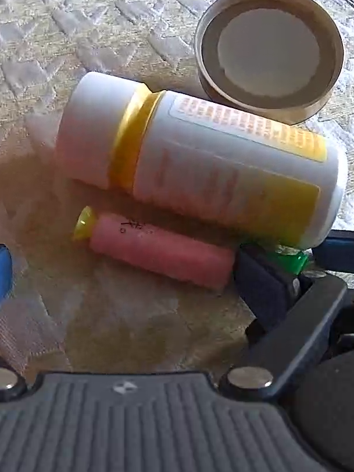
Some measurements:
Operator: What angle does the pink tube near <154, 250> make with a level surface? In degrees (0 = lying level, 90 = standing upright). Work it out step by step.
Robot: Ends: left <76, 223>; right <232, 274>
Axis, right to left (right, down, forward): [-0.95, -0.31, 0.02]
Up: [0.14, -0.48, -0.87]
Result: 0°
